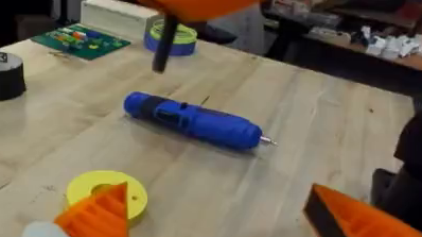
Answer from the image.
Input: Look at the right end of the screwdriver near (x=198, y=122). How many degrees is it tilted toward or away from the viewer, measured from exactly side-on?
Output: 11° toward the viewer.
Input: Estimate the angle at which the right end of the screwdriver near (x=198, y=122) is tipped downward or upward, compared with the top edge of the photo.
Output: 16° downward.
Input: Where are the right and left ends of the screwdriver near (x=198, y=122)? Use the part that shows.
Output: (x=276, y=144) and (x=124, y=101)
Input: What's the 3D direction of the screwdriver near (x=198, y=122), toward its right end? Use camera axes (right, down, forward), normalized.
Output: (0.95, 0.28, -0.15)
